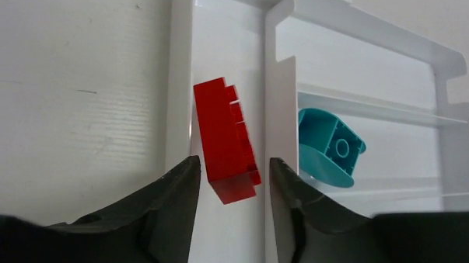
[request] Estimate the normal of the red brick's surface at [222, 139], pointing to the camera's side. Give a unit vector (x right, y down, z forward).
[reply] x=-0.31, y=-0.46, z=-0.83
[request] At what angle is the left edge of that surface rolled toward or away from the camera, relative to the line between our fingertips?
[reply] away by 15°
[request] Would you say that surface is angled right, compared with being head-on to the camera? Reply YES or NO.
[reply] NO
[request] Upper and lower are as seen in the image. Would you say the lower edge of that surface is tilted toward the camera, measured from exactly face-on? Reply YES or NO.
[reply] YES
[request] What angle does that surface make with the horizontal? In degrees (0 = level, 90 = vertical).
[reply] 50°
